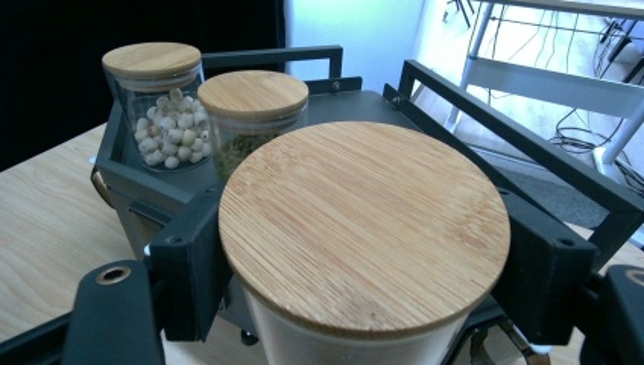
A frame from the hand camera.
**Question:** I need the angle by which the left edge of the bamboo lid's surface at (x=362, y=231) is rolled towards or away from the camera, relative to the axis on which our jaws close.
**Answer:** 1° away.

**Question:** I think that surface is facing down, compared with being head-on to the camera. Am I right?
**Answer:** No.

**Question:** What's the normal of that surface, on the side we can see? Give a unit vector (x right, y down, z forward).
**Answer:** x=-0.02, y=-0.73, z=-0.68

